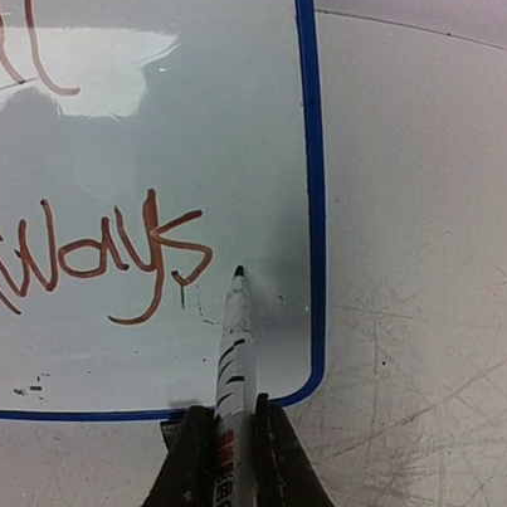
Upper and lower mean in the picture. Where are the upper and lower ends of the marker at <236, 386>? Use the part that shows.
<238, 266> and <233, 506>
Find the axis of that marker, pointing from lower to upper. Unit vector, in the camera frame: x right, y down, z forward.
(-0.02, -0.44, 0.90)
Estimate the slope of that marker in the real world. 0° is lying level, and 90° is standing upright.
33°
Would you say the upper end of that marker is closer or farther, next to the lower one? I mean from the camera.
Farther
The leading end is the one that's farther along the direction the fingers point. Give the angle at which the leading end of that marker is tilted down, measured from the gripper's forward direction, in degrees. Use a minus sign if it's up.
6
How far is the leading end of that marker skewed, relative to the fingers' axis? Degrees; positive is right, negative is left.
1
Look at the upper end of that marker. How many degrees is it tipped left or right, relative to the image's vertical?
1° right
